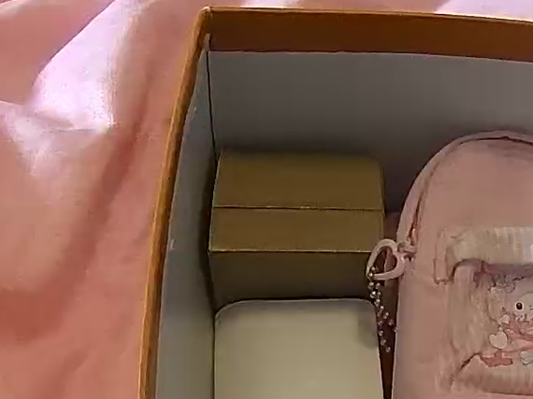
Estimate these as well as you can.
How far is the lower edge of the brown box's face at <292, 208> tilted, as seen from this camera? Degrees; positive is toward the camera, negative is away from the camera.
35
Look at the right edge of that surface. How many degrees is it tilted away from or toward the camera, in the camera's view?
Away from the camera by 3 degrees.
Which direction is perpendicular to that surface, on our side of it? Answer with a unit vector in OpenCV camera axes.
(0.01, -0.58, -0.81)
